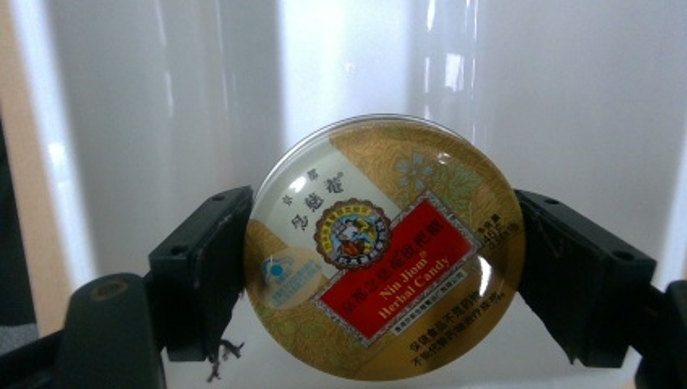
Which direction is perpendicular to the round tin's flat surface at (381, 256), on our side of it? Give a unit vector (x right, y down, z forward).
x=0.02, y=0.23, z=-0.97

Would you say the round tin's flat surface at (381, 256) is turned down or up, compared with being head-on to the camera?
Down

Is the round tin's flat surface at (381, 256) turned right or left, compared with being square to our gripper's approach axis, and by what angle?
1 degree right

